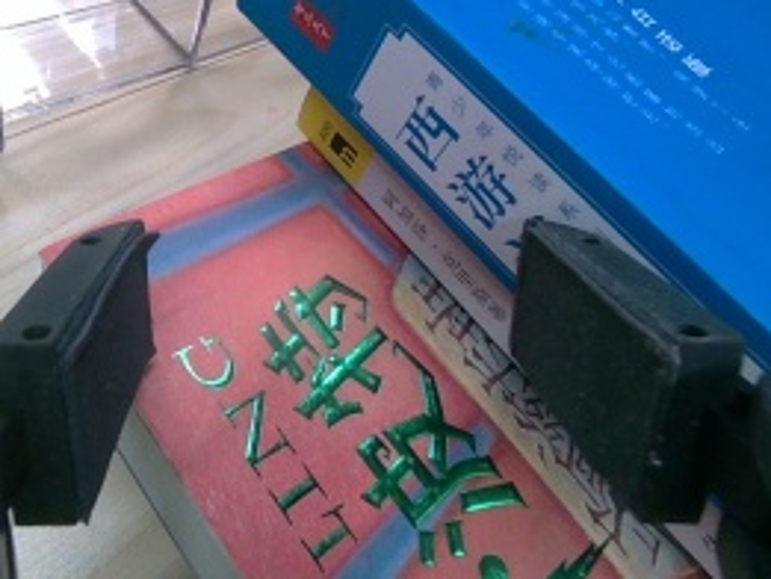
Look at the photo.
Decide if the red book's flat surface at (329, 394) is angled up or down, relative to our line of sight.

Up.

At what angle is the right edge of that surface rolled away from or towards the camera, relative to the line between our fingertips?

17 degrees away.

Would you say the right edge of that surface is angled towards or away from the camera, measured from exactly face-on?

Away.

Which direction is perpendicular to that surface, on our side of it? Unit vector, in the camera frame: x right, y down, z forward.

x=0.42, y=-0.48, z=-0.77

